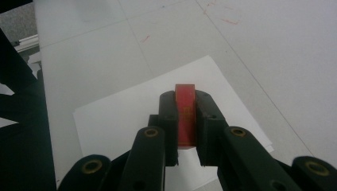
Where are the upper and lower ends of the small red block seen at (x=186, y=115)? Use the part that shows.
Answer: (x=185, y=84) and (x=188, y=147)
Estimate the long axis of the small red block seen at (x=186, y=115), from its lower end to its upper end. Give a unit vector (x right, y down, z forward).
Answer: x=-0.01, y=-0.93, z=0.37
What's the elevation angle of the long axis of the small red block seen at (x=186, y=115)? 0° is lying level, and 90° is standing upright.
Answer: 3 degrees
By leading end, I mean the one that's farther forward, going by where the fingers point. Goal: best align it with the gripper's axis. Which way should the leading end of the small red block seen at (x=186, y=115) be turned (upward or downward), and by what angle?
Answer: Turn it down by 50 degrees
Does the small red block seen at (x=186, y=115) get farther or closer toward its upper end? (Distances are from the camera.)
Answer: Farther
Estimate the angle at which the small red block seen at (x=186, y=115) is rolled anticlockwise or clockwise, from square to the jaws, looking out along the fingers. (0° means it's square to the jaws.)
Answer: Anticlockwise by 1 degree
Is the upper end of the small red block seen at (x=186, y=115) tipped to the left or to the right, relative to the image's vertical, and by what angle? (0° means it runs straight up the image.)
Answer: Left by 3 degrees
